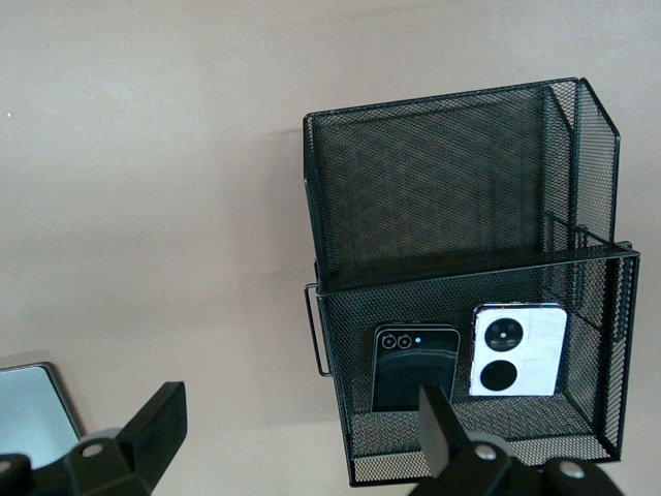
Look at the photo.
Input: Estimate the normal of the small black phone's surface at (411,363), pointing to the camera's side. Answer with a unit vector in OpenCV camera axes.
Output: [-0.02, 0.30, -0.95]
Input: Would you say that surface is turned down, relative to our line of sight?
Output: Yes.
